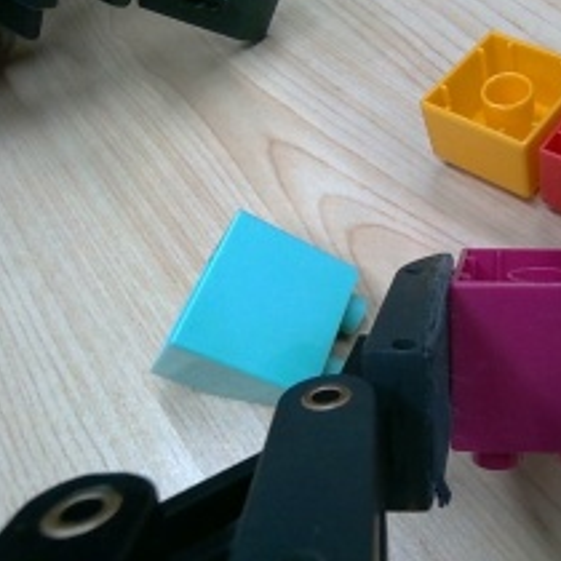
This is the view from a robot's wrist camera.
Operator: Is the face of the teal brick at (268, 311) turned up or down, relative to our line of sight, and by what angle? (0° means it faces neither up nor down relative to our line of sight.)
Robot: Up by 13°.
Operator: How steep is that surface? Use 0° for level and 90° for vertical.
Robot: 41°.
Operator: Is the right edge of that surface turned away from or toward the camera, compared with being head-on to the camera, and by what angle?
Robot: Away by 13°.
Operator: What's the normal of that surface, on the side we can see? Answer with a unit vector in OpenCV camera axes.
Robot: x=0.24, y=-0.26, z=-0.94
